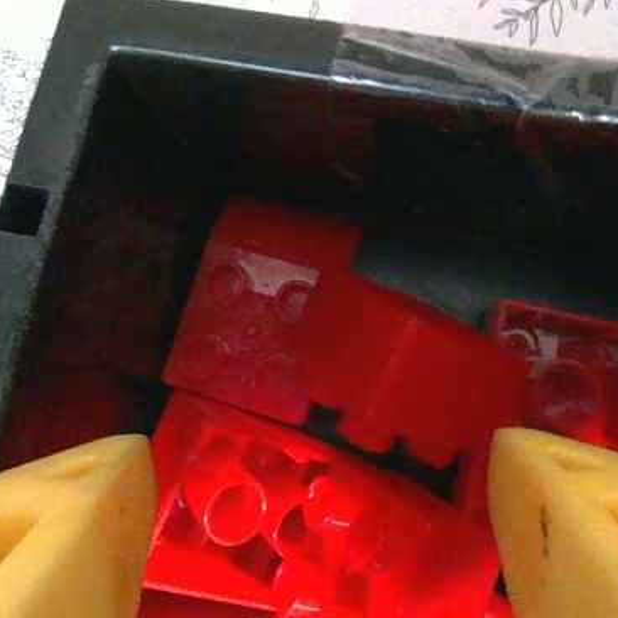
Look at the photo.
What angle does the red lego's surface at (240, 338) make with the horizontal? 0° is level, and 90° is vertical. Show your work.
Normal (right, down, forward): (-0.08, -0.09, -0.99)
Up: (-0.10, -0.08, -0.99)
Result: 2 degrees
